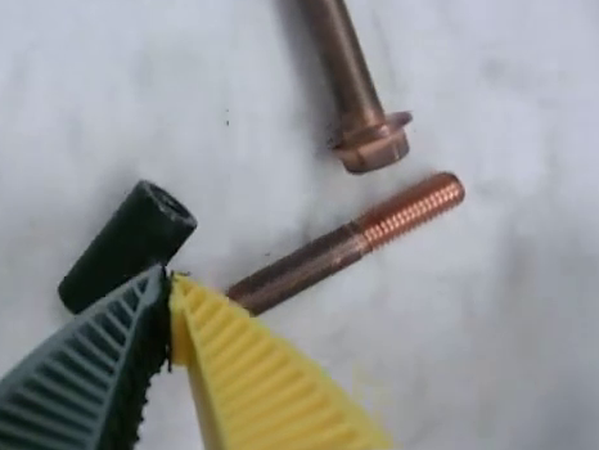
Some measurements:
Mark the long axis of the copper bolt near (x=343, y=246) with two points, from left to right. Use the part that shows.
(x=233, y=307) and (x=461, y=182)
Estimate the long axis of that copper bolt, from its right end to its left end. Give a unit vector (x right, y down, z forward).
[-0.87, 0.49, -0.08]
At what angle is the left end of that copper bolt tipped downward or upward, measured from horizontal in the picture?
Downward by 29 degrees
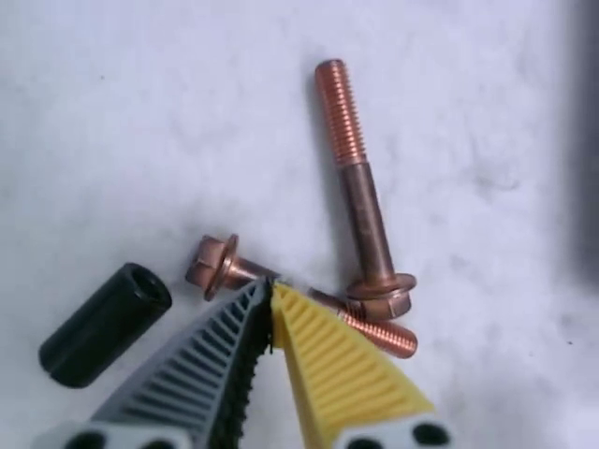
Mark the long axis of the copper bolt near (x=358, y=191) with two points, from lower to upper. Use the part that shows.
(x=389, y=318) and (x=327, y=60)
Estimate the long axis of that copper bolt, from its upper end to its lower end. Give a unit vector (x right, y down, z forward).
[0.25, 0.96, 0.09]
